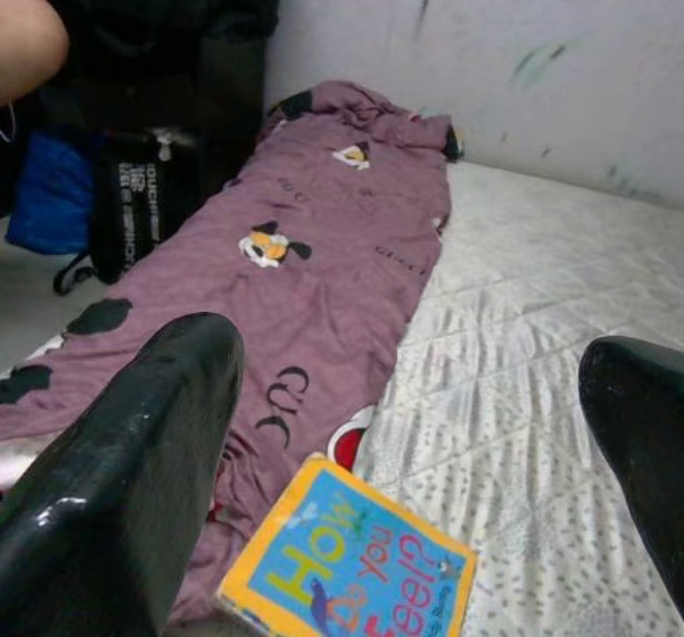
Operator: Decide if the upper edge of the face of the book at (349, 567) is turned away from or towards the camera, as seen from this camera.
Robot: Away from the camera.
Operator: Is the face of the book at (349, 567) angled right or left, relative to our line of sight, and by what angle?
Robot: Right by 24°.
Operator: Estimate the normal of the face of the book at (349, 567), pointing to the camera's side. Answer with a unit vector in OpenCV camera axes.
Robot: [0.37, -0.73, -0.57]
